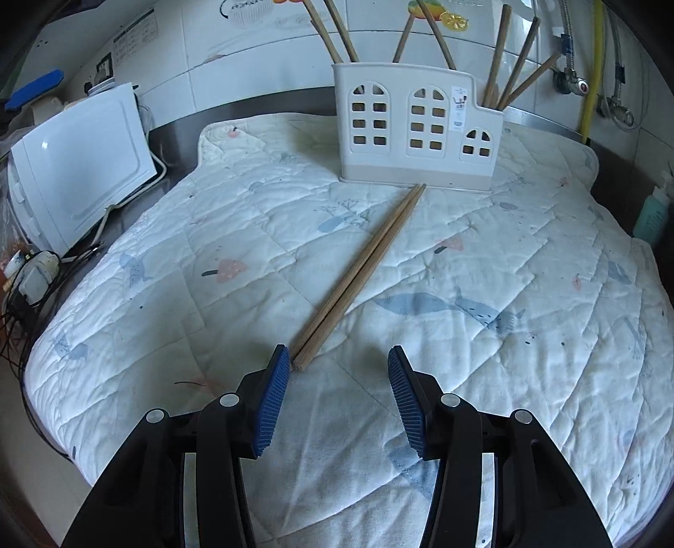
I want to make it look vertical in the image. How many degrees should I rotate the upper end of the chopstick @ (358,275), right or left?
Turn it 35° left
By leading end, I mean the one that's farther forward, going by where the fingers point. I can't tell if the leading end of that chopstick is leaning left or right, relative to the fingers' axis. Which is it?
Right
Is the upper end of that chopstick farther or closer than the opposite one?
Farther
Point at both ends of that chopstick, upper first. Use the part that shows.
(422,182) and (292,367)
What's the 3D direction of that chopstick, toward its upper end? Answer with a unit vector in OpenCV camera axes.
(0.49, -0.62, 0.61)
